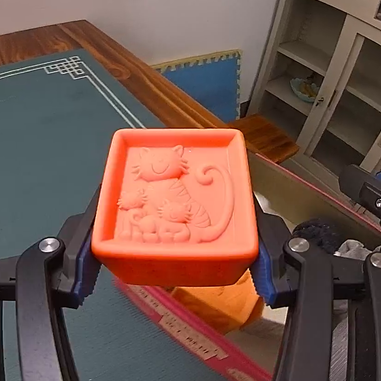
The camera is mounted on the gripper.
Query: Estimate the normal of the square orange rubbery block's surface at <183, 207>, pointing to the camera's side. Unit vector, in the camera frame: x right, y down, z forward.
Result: x=0.04, y=-0.53, z=-0.85
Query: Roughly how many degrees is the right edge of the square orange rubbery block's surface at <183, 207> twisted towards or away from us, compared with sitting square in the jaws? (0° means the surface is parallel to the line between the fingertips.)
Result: Towards by 1 degree
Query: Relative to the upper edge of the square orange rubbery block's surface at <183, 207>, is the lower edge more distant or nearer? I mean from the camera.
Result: Nearer
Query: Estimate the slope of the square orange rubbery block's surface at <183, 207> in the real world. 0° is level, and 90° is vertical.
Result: 11 degrees
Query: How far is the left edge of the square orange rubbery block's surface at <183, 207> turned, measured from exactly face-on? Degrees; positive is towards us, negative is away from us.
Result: 2
